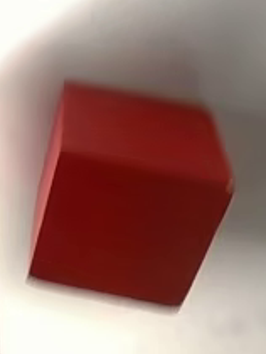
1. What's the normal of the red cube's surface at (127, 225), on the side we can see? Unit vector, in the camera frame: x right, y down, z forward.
x=0.06, y=0.51, z=-0.86
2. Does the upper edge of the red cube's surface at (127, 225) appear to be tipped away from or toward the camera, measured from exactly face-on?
Toward.
